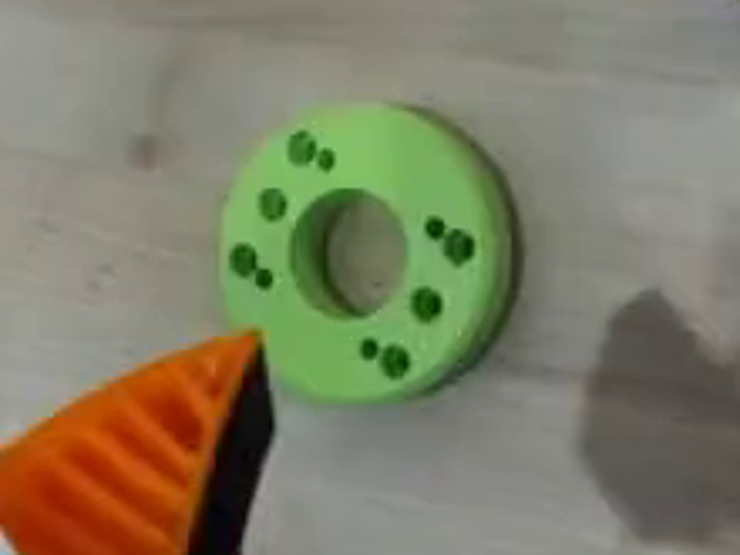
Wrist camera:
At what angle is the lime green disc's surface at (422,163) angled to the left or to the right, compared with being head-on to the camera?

To the left by 24°.

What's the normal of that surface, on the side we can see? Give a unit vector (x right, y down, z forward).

(-0.44, -0.02, -0.90)

